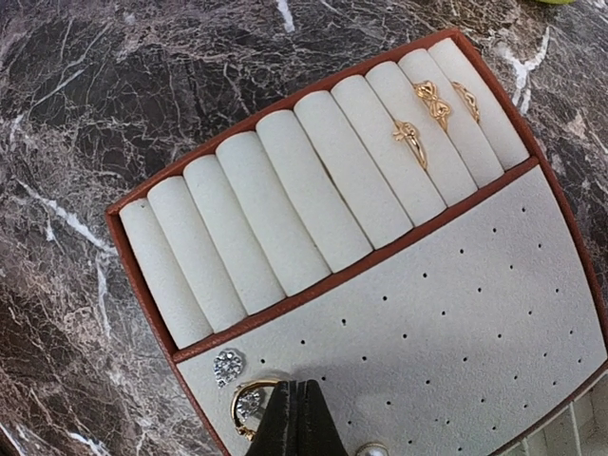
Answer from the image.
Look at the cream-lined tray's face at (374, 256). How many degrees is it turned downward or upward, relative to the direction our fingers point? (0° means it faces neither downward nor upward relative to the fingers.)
upward by 31°

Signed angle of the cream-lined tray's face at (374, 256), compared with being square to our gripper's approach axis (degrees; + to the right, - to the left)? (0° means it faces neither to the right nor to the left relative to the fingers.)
-7

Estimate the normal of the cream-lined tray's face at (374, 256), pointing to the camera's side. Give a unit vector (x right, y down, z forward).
(-0.08, -0.10, -0.99)

